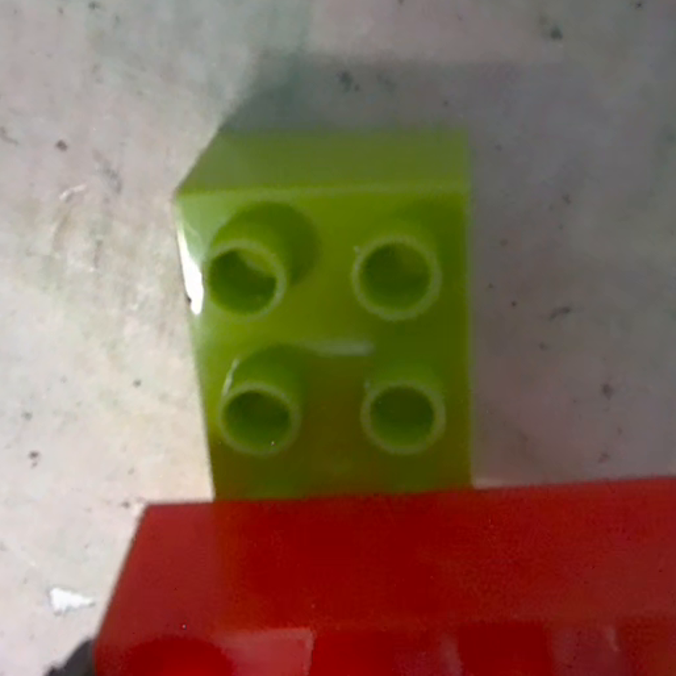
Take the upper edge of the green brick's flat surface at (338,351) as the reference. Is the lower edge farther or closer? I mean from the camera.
Farther.
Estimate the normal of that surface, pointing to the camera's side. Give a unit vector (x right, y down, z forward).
[0.02, 0.42, -0.91]
